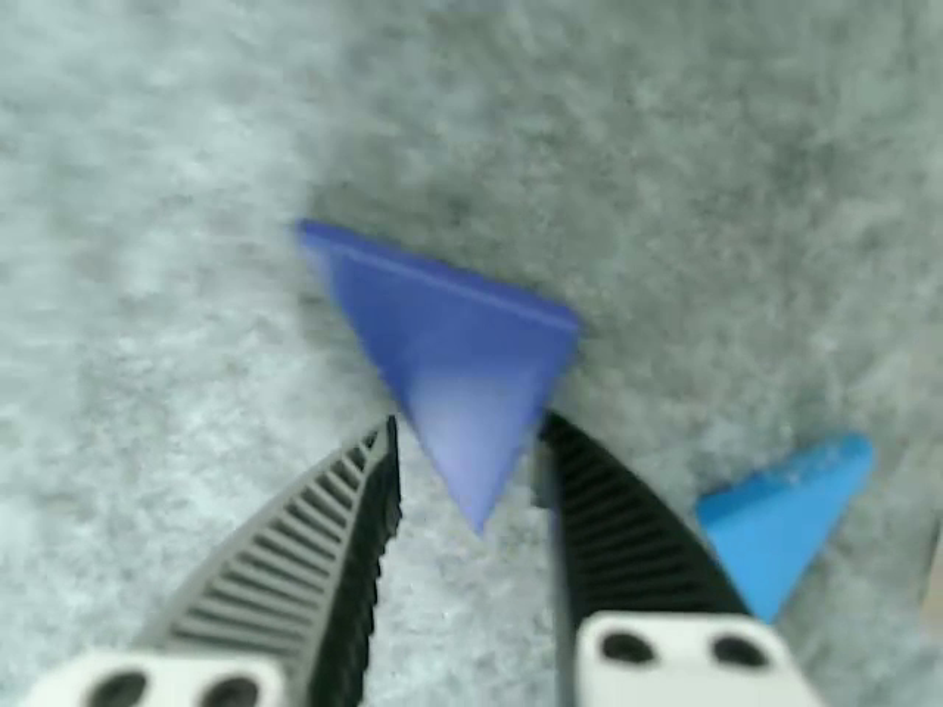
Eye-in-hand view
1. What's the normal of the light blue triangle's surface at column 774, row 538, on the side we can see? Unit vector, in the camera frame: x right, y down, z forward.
(0.07, 0.40, -0.92)
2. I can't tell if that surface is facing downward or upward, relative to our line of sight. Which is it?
Downward.
